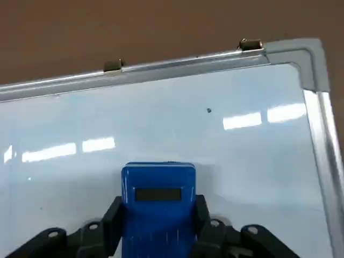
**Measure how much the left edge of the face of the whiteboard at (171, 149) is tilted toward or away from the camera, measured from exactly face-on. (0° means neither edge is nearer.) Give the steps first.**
Normal (right, down, forward): [-0.13, -0.11, -0.99]
Result: 7° away.

